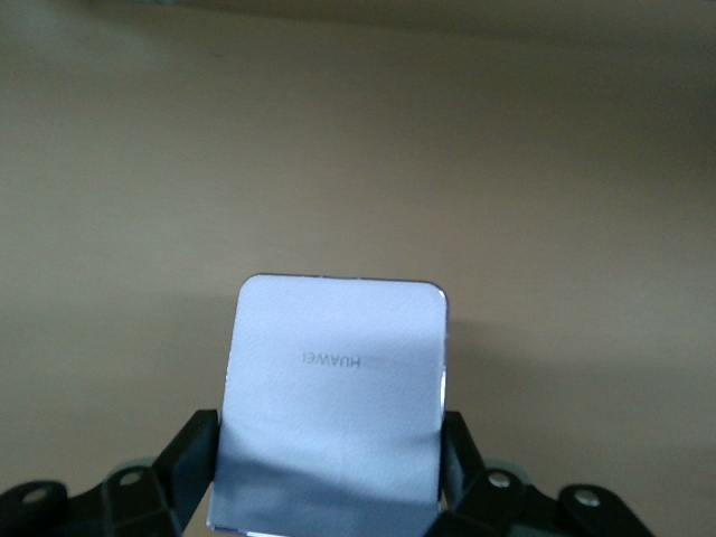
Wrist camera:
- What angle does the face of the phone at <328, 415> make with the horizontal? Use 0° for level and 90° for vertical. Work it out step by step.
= Normal (right, down, forward): (-0.15, -0.24, -0.96)
Up: (-0.03, -0.10, -0.99)
Result: 10°
